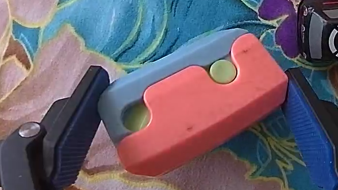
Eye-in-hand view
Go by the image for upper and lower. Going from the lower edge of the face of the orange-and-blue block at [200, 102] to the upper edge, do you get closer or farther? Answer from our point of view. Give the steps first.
Normal (right, down, forward): (-0.09, -0.27, -0.96)
Result: farther
